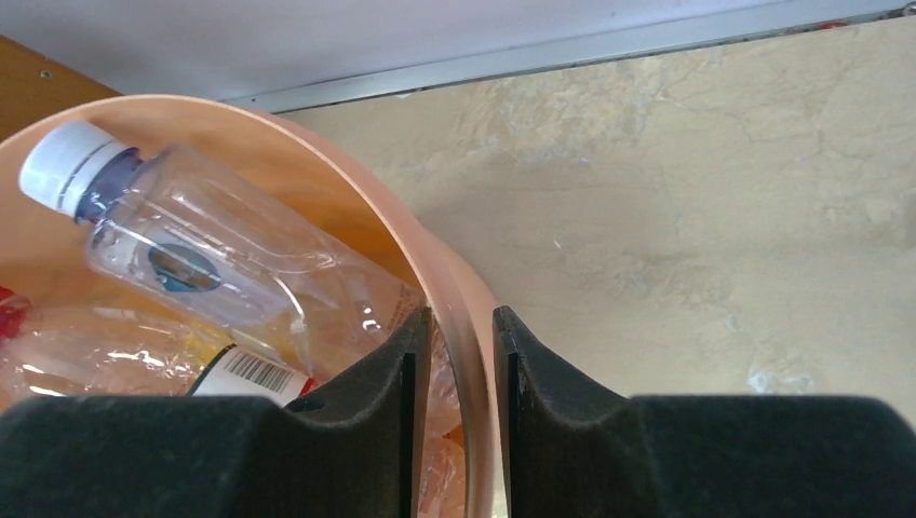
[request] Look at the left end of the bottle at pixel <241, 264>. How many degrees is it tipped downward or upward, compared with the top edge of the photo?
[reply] Upward by 31°
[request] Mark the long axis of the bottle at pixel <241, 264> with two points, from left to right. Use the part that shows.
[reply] <39, 142> and <393, 356>
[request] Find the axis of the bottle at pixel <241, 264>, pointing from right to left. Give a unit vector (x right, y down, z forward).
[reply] x=-0.77, y=-0.56, z=-0.31
